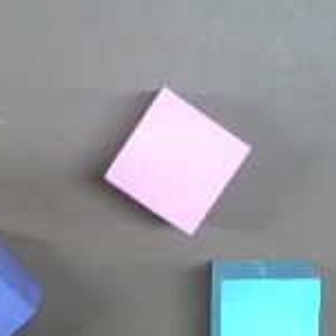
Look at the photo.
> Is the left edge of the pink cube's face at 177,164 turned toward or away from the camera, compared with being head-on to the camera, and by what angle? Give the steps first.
Normal (right, down, forward): [0.02, 0.10, -1.00]
Result: toward the camera by 2°
